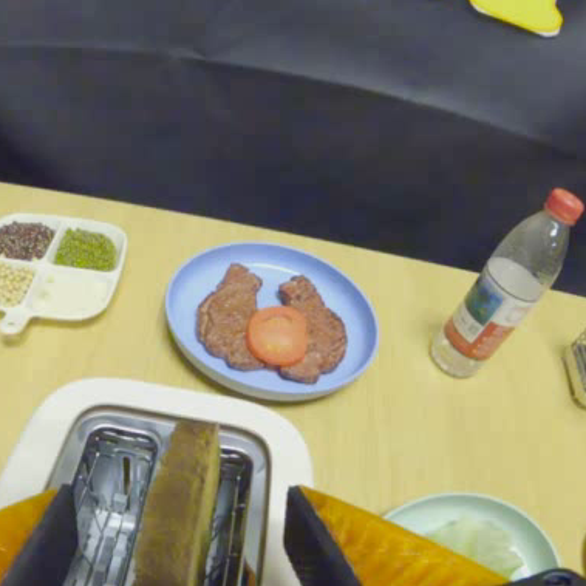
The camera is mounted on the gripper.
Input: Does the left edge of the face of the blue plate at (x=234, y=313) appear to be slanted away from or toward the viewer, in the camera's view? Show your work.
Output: Normal (right, down, forward): (0.26, -0.69, -0.68)
Result: Toward
